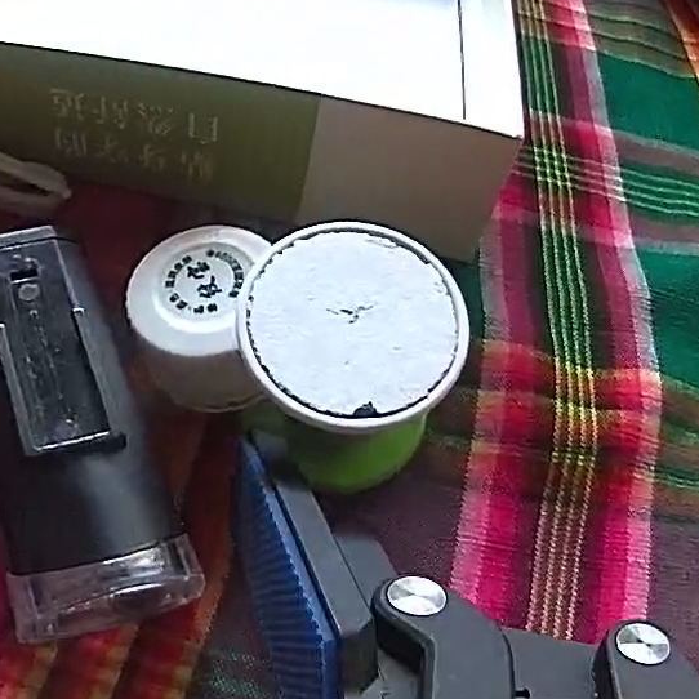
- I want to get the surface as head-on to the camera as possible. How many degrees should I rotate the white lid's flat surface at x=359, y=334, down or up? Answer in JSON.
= {"turn": "down", "degrees": 30}
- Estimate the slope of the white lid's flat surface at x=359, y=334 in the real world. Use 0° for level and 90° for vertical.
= 5 deg
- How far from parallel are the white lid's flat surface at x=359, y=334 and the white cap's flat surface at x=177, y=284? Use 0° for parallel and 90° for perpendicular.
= 3 deg
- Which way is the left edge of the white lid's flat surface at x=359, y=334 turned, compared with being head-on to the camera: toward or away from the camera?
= Toward
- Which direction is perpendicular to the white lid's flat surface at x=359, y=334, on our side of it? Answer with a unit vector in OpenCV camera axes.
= [0.13, -0.48, -0.87]
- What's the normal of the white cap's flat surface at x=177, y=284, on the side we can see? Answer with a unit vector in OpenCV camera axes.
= [0.10, -0.52, -0.85]
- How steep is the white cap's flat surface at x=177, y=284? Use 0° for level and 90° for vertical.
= 5 deg
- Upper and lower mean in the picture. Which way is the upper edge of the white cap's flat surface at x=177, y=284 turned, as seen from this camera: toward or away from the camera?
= Away
